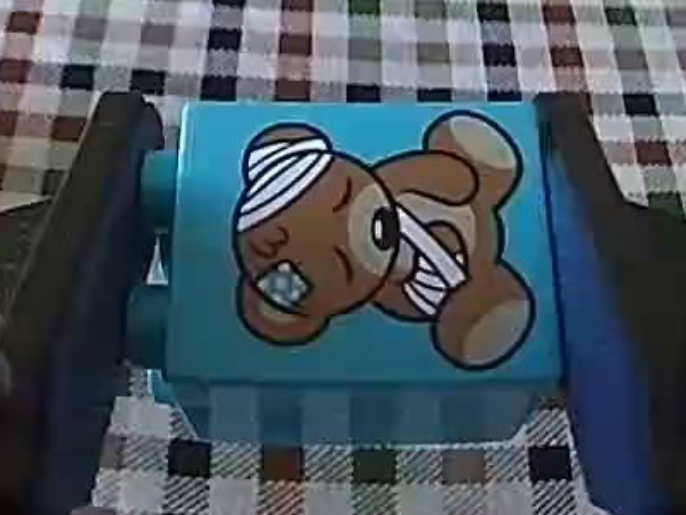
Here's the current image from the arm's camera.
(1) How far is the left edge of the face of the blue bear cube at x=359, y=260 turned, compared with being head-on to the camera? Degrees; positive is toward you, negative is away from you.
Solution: 1
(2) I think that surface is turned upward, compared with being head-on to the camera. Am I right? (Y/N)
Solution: Y
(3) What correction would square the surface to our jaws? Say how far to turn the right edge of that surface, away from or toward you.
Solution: Turn it away from me by 1°.
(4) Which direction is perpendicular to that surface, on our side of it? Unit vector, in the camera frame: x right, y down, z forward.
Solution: [0.00, -0.36, -0.93]
